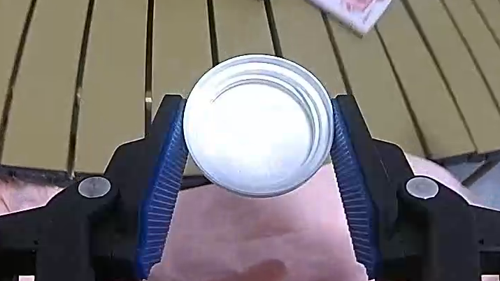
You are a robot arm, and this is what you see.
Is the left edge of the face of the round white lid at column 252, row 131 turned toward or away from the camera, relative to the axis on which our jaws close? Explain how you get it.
Normal (right, down, forward): (0.18, -0.08, -0.98)
Line between the fingertips: (1.00, 0.00, 0.00)
Result: toward

